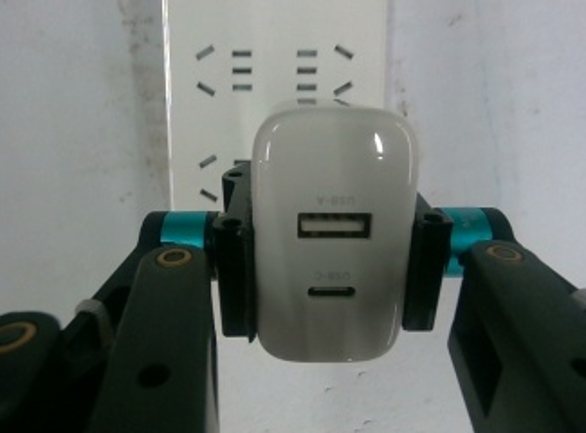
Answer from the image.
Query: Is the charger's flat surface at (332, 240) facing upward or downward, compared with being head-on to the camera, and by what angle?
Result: down by 20 degrees
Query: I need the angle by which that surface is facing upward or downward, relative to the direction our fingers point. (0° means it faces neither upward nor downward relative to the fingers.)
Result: up by 2 degrees
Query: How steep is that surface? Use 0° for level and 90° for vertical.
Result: 7 degrees
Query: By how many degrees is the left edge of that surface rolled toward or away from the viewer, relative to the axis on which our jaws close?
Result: away by 2 degrees
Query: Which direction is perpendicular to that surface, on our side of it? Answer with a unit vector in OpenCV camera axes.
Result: (-0.01, 0.28, -0.96)
